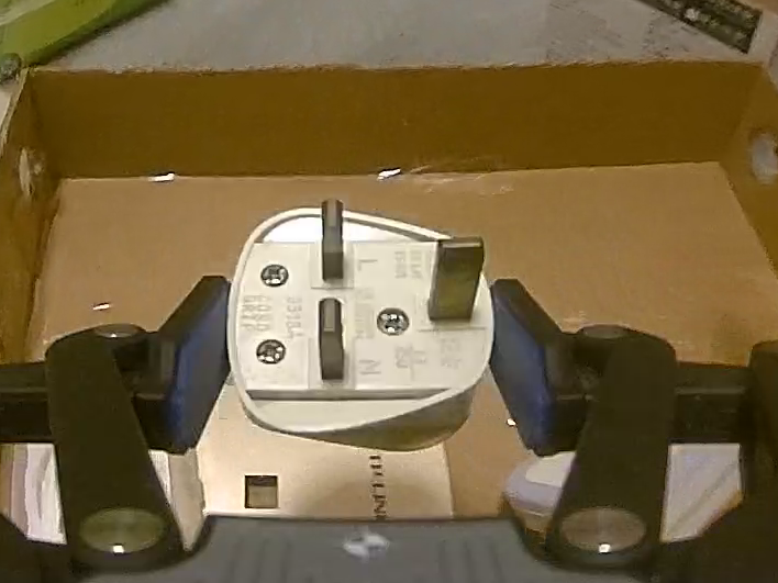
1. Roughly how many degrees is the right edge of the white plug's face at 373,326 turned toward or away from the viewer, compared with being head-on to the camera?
3 degrees toward
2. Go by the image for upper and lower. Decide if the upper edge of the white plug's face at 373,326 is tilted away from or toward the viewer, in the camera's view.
away
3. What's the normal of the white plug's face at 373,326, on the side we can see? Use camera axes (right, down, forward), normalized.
[-0.02, -0.45, -0.89]
